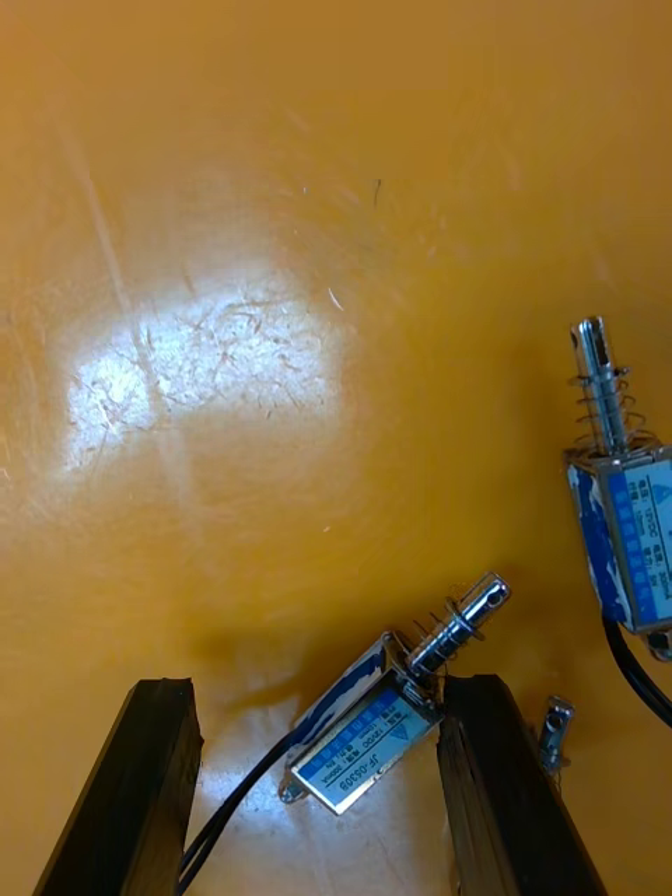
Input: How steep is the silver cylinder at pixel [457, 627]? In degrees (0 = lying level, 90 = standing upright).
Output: 5°
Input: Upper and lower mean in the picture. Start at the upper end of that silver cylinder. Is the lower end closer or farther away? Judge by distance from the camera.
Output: Farther away
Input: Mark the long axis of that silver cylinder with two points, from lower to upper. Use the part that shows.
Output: [410, 674] and [503, 580]
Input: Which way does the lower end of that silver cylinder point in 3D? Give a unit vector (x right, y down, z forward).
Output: [-0.68, 0.73, 0.07]
